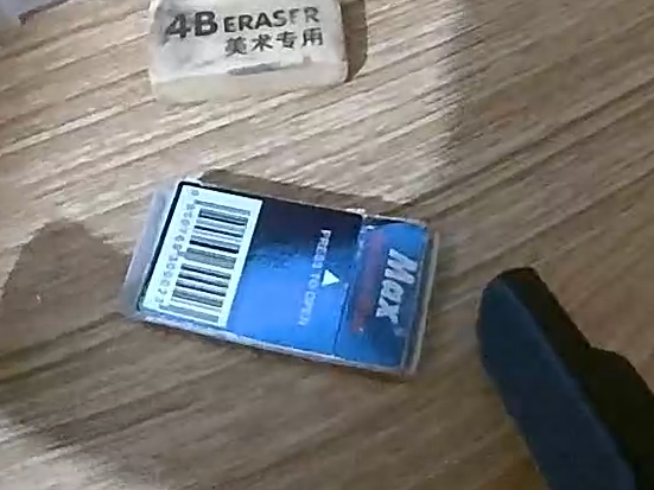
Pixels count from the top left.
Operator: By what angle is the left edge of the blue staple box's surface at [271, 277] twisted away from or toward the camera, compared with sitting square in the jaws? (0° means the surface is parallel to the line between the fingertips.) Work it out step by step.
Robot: Normal (right, down, forward): x=0.01, y=-0.37, z=-0.93
Line between the fingertips: x=0.99, y=-0.01, z=0.16
Result: 8 deg away from the camera
